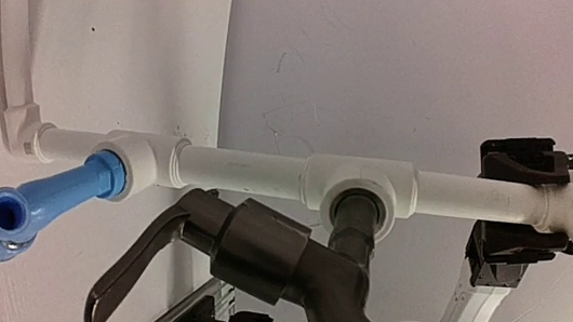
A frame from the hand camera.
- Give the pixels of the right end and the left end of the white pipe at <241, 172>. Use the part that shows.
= <303, 181> and <178, 162>
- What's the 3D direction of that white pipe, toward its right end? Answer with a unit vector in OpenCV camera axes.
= [0.97, 0.13, -0.21]
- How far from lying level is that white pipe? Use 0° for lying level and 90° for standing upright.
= 86 deg
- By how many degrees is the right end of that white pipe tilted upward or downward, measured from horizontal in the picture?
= 8 deg downward
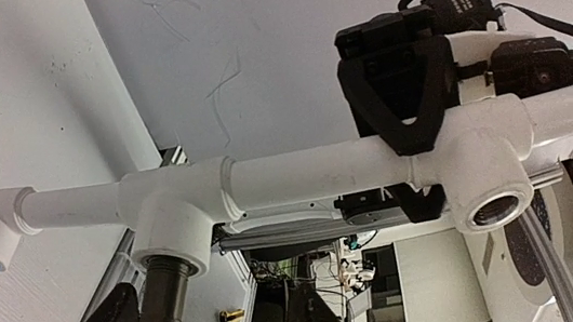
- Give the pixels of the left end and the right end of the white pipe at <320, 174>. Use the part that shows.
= <231, 190> and <409, 154>
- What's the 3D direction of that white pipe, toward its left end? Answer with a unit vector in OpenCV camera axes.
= [-0.97, 0.19, 0.18]
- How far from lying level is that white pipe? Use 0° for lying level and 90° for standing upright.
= 88 deg
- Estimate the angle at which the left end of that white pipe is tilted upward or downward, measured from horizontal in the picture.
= 11 deg downward
